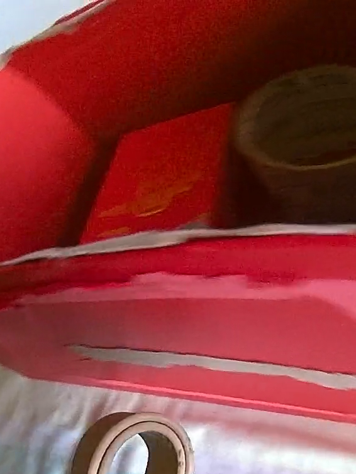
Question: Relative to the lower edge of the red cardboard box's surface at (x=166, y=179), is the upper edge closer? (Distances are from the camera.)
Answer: no

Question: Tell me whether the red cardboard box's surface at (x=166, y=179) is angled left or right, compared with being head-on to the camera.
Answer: left

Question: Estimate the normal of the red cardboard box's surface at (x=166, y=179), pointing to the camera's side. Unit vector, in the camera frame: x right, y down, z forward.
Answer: [-0.49, -0.55, -0.67]

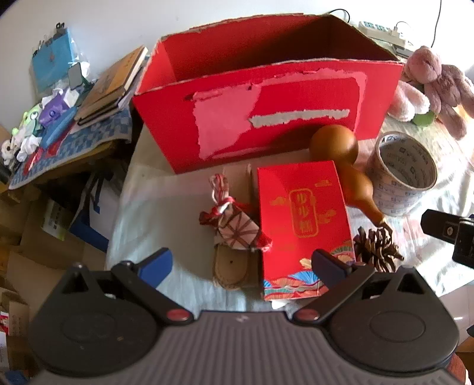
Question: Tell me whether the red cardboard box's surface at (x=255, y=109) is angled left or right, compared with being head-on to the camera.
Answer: right

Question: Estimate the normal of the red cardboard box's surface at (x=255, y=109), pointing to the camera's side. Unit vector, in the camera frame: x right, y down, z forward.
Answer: [0.09, 0.85, -0.52]

